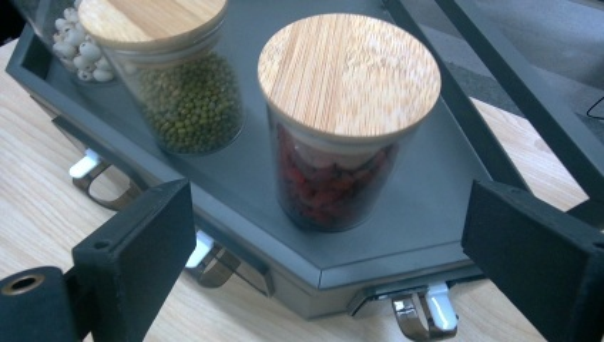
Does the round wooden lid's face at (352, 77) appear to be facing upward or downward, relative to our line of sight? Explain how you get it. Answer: Normal (right, down, forward): [0.02, -0.54, -0.84]
Result: upward
